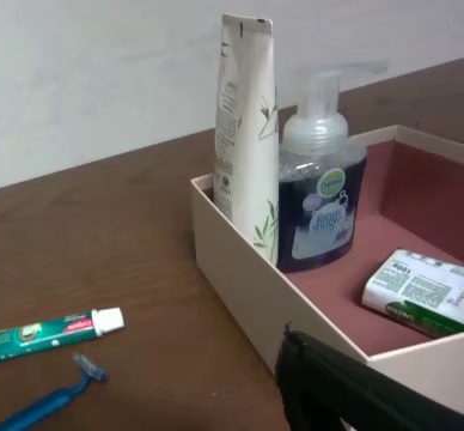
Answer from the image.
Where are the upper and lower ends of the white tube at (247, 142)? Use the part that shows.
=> (245, 10) and (249, 263)
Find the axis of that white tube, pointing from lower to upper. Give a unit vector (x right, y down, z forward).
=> (-0.03, -0.89, -0.46)
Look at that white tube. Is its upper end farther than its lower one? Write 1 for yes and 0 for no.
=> 0
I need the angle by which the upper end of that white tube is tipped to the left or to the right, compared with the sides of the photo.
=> 1 degree to the left
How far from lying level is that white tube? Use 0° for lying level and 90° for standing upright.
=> 84 degrees
